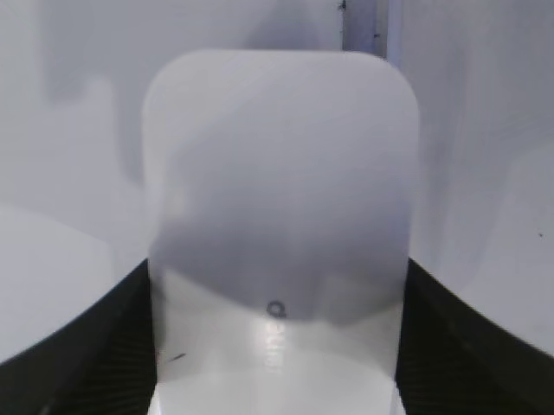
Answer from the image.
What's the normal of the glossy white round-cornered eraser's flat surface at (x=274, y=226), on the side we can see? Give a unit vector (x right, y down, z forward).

[-0.03, 0.25, -0.97]

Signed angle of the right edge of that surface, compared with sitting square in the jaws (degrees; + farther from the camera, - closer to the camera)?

-3

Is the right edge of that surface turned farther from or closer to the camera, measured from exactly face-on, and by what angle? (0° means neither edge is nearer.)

2 degrees closer

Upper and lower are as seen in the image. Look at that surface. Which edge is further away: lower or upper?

lower

